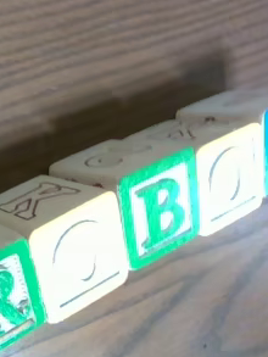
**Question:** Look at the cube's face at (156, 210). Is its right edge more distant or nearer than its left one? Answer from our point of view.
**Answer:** More distant

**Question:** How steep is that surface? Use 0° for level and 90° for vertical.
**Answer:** 3 degrees

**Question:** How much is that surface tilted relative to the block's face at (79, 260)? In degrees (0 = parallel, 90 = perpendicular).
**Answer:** 2 degrees

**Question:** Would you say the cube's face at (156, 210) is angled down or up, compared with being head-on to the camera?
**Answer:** Down

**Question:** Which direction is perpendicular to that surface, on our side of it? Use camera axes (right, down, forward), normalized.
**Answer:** (0.74, 0.12, -0.66)

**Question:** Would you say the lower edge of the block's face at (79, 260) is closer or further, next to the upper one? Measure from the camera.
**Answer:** Further

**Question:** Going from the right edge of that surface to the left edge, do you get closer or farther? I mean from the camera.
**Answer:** Closer

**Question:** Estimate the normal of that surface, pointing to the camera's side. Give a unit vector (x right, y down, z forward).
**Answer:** (0.75, 0.10, -0.65)

